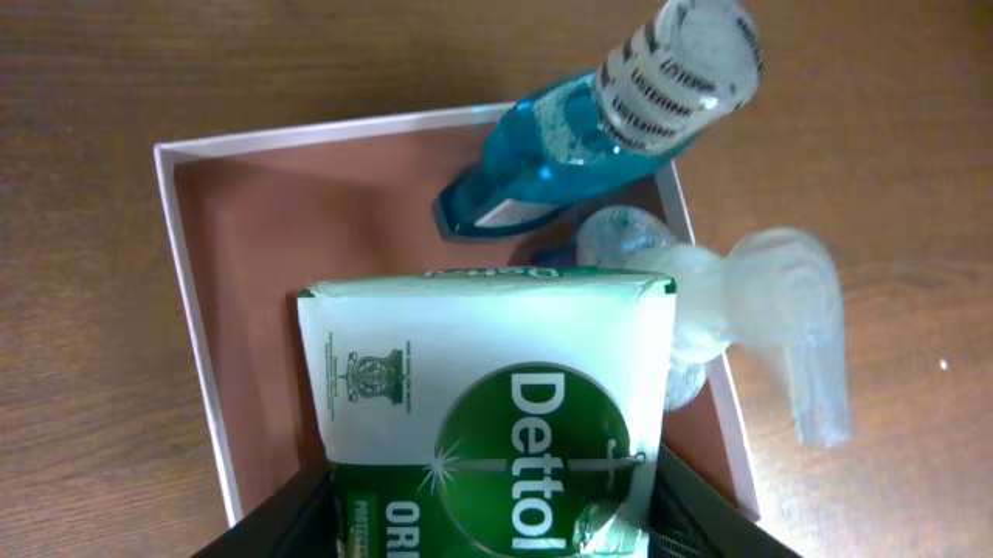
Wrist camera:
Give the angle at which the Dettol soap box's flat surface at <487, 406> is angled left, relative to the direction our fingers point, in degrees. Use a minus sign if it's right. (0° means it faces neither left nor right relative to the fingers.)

-2

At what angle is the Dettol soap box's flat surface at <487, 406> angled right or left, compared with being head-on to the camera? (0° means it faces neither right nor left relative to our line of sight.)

1° right.

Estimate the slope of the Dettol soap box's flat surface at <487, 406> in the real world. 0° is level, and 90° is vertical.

17°.

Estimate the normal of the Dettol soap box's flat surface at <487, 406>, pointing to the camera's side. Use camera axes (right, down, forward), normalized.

[0.03, -0.01, -1.00]

